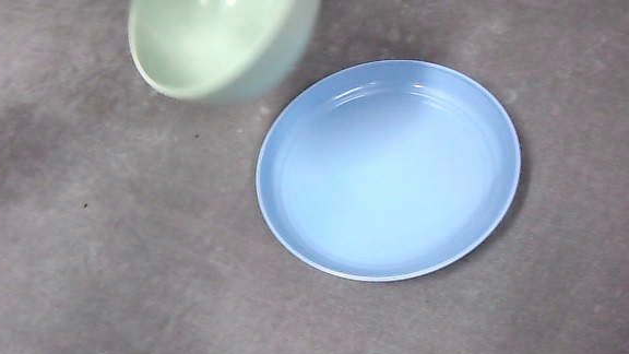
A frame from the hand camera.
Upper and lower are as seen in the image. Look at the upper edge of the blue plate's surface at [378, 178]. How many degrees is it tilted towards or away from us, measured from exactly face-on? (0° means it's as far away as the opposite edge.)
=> Away from us by 31 deg.
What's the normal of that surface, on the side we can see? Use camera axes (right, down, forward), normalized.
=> x=-0.17, y=-0.52, z=-0.84
